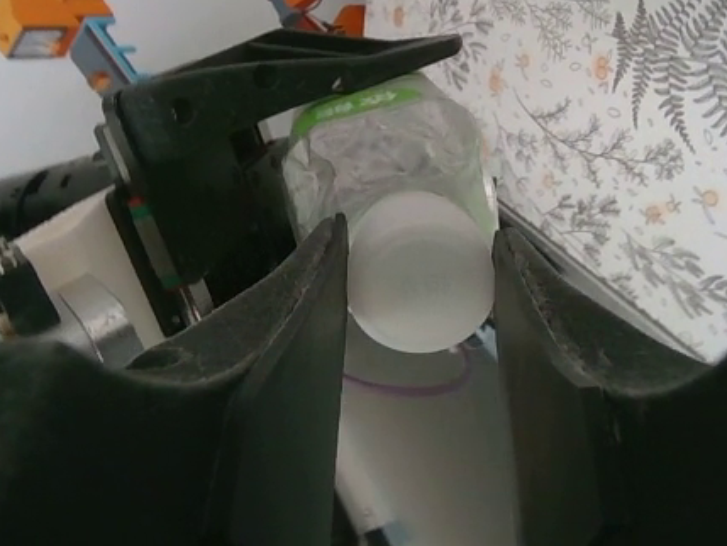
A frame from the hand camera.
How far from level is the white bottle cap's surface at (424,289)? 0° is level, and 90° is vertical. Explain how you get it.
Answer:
Normal (right, down, forward): x=0.02, y=0.38, z=-0.92
Up: x=-0.91, y=0.18, z=-0.37
Result: 67 degrees.
